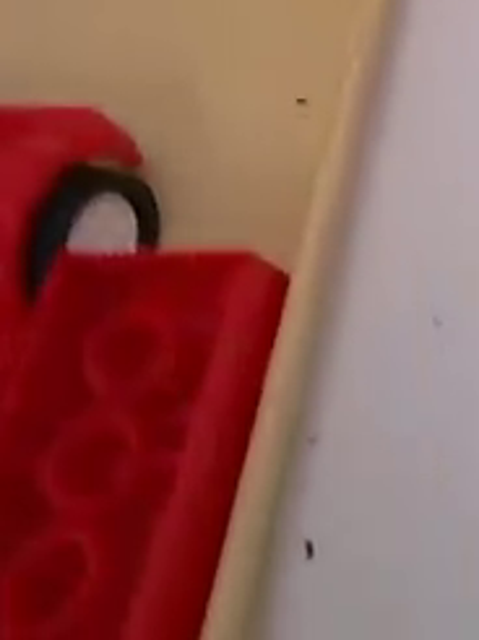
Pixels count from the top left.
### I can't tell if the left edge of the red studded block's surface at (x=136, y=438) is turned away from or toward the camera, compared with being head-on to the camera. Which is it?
away

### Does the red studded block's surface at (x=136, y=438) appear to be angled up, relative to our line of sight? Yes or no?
yes

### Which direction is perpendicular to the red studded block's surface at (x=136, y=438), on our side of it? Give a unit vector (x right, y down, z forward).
x=-0.34, y=-0.29, z=-0.90

